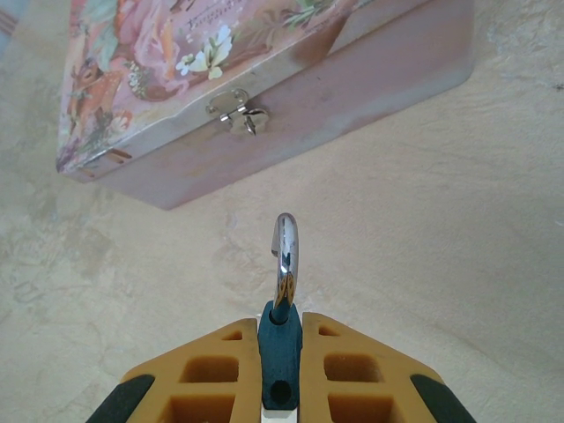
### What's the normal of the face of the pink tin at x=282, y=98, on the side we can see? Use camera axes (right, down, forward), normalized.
x=0.19, y=0.91, z=-0.37

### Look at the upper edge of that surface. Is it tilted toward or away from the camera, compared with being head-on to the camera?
Toward.

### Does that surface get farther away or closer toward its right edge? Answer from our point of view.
Farther away.

